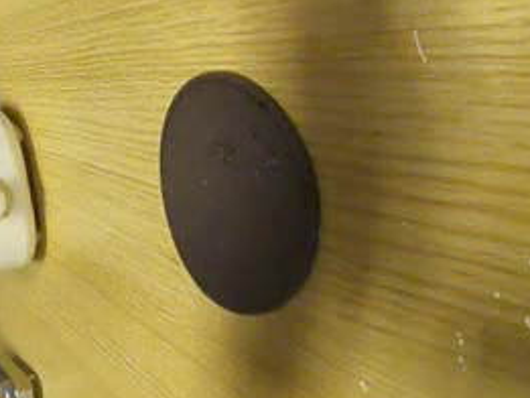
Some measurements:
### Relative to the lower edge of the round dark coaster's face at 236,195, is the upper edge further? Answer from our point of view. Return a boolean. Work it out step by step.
Normal (right, down, forward): [-0.73, 0.21, -0.65]
Result: false

